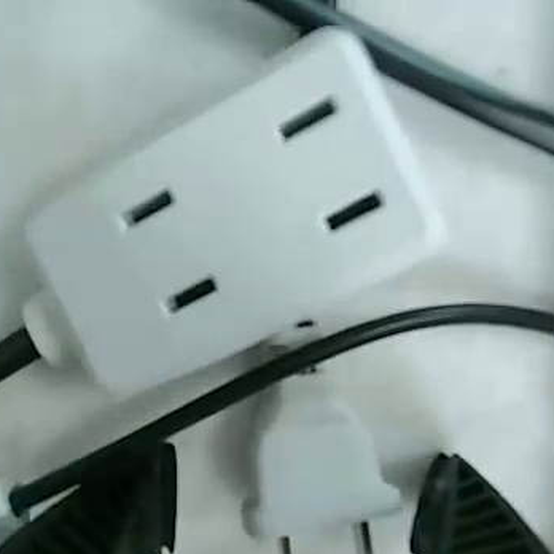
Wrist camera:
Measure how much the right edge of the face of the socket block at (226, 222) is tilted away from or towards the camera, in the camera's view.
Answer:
towards the camera by 6°
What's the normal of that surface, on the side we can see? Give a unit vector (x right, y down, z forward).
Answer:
[-0.04, 0.07, -1.00]
